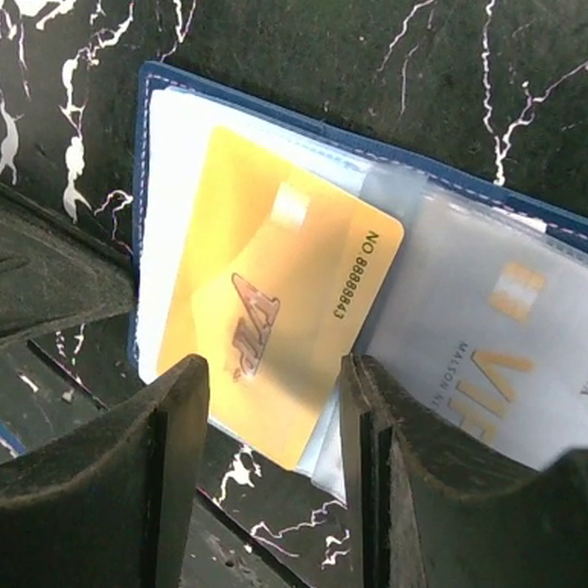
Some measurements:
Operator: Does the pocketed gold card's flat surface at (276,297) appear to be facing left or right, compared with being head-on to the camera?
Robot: Left.
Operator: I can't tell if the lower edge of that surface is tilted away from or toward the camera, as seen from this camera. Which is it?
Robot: Away.
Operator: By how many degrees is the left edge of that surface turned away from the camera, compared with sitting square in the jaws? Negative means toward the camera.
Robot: 31
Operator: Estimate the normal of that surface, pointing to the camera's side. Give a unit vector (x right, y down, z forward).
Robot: x=-0.50, y=0.34, z=-0.79
